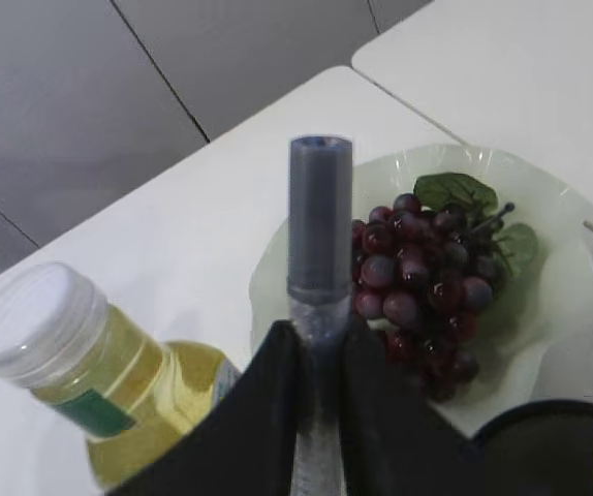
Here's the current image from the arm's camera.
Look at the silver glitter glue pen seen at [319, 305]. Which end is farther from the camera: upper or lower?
the lower end

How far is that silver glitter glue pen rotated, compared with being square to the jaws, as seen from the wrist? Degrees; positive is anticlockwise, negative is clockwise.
0

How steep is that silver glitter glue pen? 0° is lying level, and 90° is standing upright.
56 degrees

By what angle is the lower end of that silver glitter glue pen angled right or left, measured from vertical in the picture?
left by 1 degree

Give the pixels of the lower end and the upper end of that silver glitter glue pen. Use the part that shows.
[317, 495] and [321, 137]

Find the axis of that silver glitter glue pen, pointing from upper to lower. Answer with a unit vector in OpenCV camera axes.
[0.00, 0.94, 0.35]

